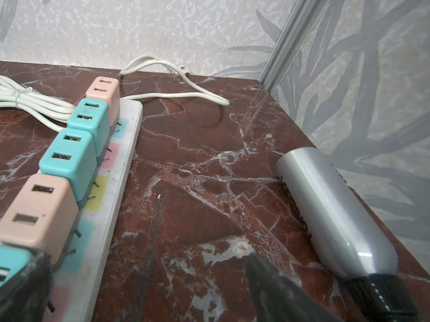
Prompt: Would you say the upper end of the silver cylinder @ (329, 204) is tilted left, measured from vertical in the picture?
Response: Yes

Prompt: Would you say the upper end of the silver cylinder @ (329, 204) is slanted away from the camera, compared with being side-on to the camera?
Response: Yes

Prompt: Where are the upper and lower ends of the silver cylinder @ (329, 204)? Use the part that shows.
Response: (295, 149) and (373, 277)

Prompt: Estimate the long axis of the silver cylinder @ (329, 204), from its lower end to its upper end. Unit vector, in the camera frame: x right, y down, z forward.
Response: [-0.18, -0.76, 0.62]

